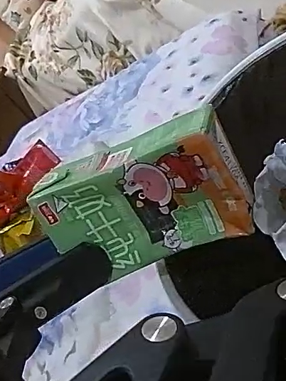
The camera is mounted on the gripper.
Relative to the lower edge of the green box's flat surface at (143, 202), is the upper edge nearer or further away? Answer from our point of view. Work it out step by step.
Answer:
Normal (right, down, forward): [-0.19, 0.48, -0.86]
Result: nearer
